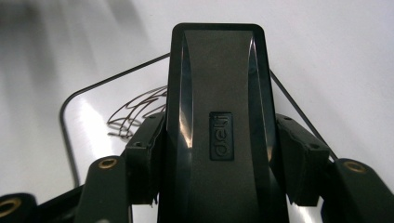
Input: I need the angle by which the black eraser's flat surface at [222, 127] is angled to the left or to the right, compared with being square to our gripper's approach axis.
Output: 3° to the left
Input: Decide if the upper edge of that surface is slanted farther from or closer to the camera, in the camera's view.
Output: Farther from the camera
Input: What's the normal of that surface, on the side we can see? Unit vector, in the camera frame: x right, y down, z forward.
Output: x=-0.03, y=-0.32, z=-0.95
